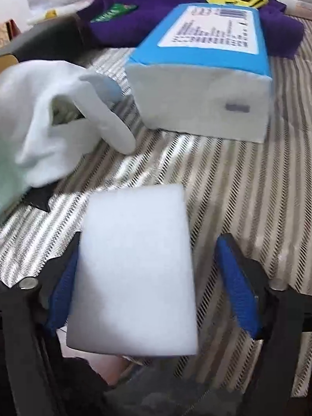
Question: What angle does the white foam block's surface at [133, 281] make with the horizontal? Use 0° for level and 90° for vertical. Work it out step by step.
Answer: Normal (right, down, forward): (-0.13, -0.52, -0.84)
Up: (-0.14, -0.46, -0.88)
Result: 4 degrees.

